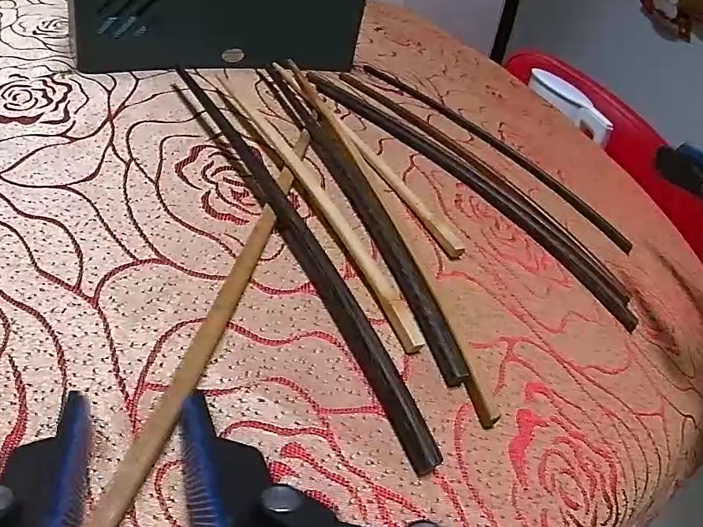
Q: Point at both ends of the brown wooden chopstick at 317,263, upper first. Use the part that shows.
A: 178,67 and 429,473
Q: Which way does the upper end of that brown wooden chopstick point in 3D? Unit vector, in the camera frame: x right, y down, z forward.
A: x=-0.48, y=-0.69, z=0.54
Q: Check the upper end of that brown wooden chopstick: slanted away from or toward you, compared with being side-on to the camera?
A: Away from me.
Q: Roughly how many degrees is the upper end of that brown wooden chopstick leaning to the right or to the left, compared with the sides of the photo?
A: 32° to the left.
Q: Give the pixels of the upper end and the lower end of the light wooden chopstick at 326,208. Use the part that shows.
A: 217,76 and 421,349
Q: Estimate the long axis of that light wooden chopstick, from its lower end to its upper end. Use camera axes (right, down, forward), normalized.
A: x=-0.48, y=-0.69, z=0.55
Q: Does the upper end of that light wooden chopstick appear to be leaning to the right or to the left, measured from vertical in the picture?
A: To the left.
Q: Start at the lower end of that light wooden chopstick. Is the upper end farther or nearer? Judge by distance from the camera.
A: Farther.
